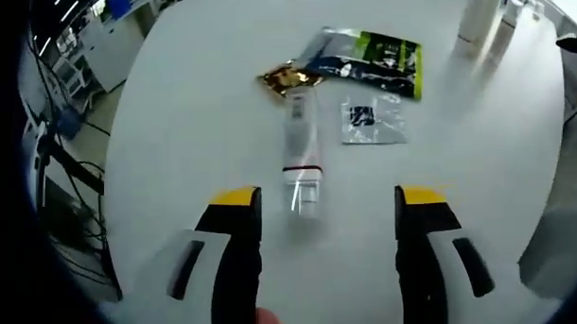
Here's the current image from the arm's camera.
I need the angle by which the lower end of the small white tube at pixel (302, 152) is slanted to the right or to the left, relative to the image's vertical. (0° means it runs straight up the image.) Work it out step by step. Ends: lower (307, 216); upper (299, 87)
Result: right by 4°
